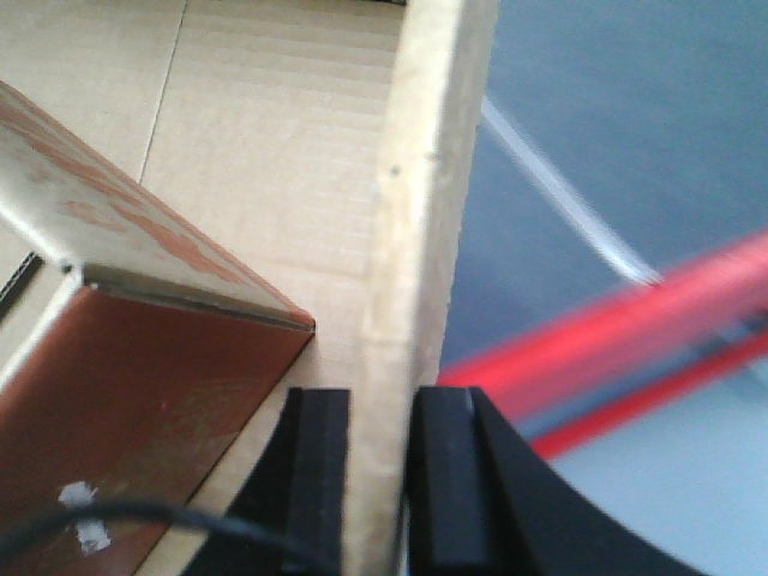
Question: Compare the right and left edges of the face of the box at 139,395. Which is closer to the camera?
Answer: Left.

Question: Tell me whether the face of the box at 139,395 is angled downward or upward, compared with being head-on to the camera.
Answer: Down.

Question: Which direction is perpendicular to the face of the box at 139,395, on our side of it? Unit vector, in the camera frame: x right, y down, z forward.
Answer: [0.80, 0.55, -0.25]

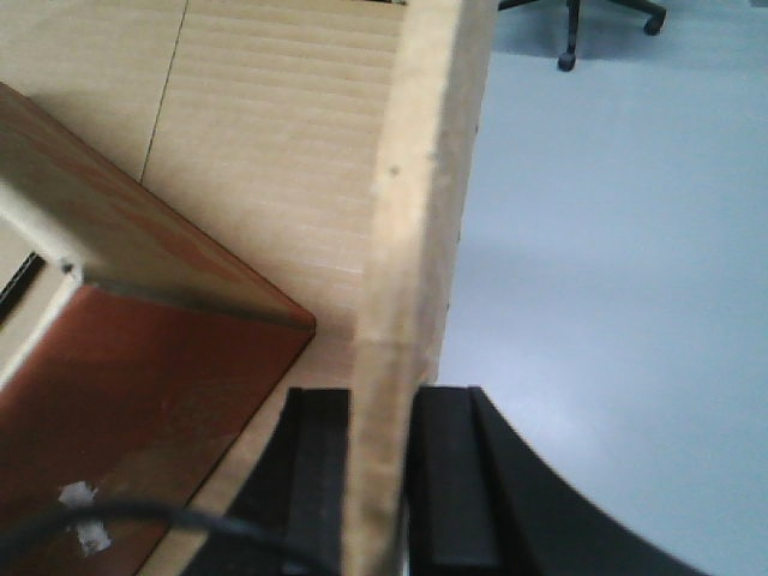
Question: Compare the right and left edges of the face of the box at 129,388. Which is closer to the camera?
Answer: Left.

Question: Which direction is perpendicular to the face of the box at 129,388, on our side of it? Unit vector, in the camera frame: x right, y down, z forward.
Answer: [0.75, 0.56, -0.34]

